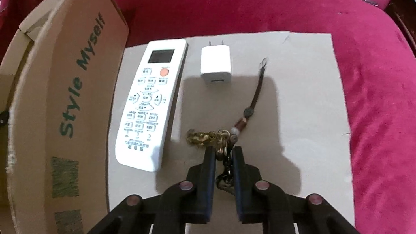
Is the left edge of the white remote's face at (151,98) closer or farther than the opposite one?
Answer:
Farther.
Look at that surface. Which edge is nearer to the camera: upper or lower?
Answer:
The lower edge.
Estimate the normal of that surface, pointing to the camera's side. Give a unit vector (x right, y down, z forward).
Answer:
(-0.17, -0.34, -0.92)
